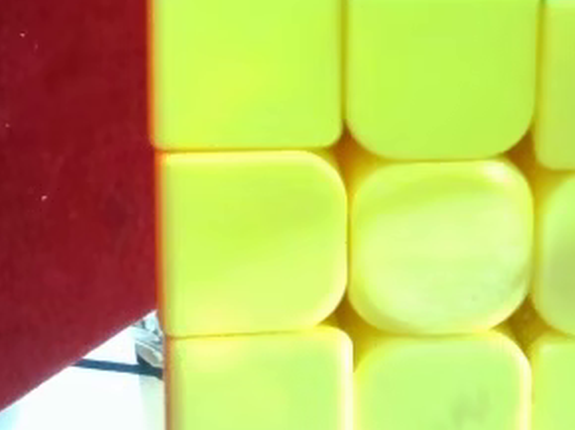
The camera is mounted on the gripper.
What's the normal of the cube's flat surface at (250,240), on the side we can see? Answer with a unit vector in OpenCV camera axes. [0.11, 0.47, -0.88]
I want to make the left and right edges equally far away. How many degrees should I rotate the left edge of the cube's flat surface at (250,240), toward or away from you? Turn it away from me by 6 deg
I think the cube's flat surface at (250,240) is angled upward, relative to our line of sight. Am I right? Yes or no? No
